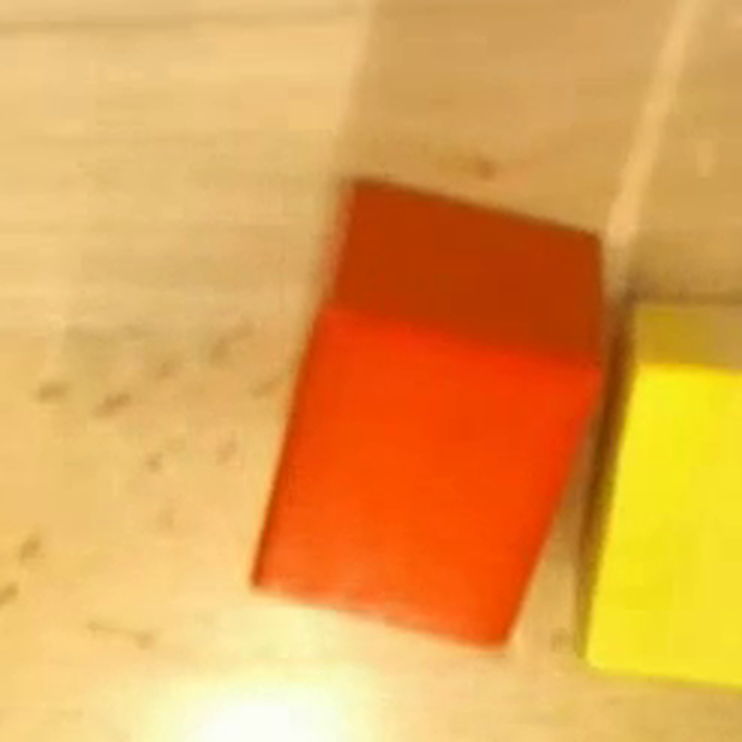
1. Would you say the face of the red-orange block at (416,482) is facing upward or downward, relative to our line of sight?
Down.
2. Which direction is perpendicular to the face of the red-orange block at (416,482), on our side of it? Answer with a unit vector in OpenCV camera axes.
(-0.04, 0.42, -0.91)
